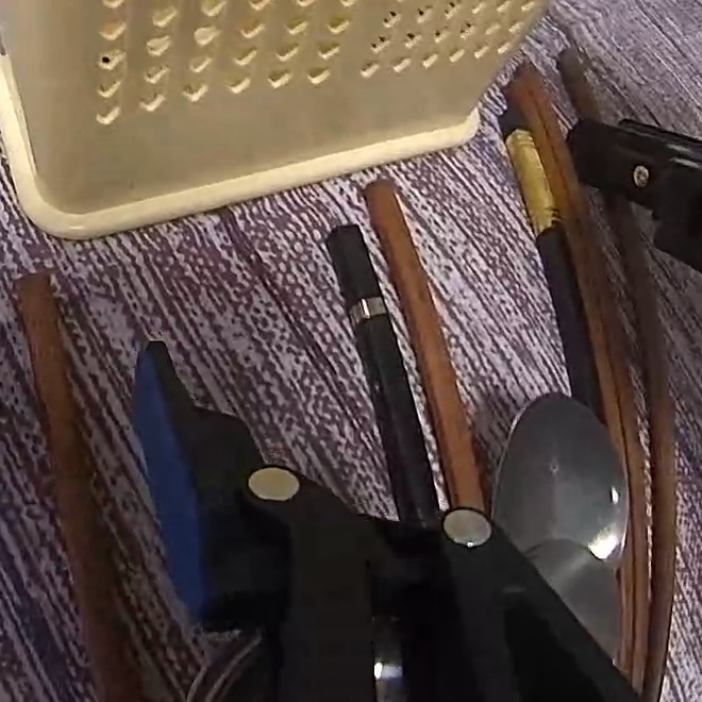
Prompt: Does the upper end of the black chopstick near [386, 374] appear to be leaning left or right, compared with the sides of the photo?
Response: Left

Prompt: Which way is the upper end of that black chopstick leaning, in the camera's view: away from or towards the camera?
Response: Away from the camera

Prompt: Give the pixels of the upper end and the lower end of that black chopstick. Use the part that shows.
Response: [342, 225] and [420, 525]

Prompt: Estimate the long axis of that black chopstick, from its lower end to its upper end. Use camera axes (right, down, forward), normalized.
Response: (-0.27, -0.94, 0.22)

